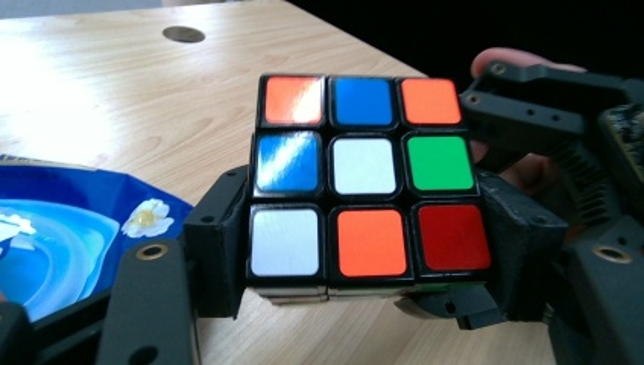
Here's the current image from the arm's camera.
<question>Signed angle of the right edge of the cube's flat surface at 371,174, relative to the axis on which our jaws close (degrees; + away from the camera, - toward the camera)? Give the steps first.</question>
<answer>Normal (right, down, forward): [0.02, -0.36, -0.93]
Line between the fingertips: [1.00, 0.00, 0.00]
Result: 1</answer>
